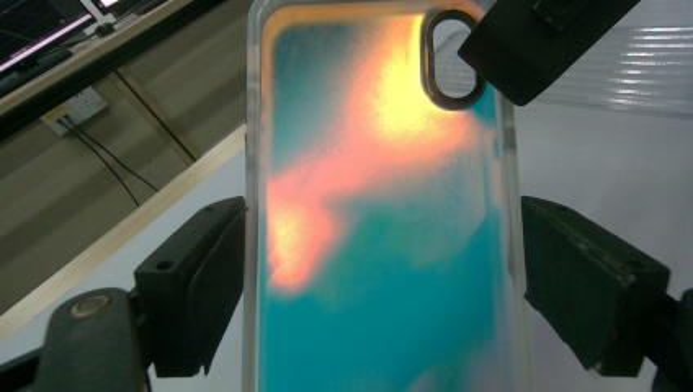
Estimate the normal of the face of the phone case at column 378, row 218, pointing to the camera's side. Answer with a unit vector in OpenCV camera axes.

(0.02, -0.05, -1.00)

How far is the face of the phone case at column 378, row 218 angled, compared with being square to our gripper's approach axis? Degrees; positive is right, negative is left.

1

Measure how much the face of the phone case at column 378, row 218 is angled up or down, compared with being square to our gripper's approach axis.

20 degrees up.

